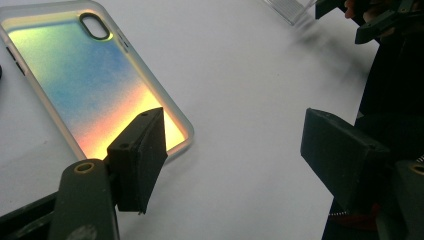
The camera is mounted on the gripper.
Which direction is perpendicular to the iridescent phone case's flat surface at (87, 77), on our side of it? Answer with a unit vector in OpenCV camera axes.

[0.41, -0.47, -0.78]

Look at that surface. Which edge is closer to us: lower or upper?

lower

